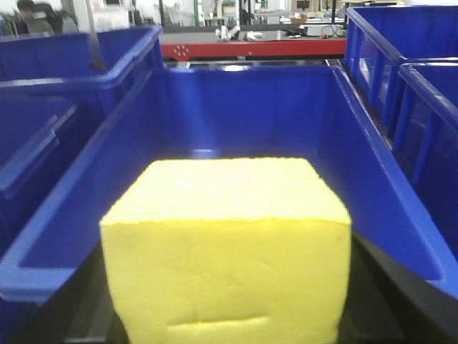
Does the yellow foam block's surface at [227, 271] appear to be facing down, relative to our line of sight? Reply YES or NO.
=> YES
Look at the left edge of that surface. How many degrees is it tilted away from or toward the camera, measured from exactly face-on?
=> 3 deg toward the camera
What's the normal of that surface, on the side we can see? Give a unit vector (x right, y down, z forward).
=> (0.04, 0.38, -0.92)
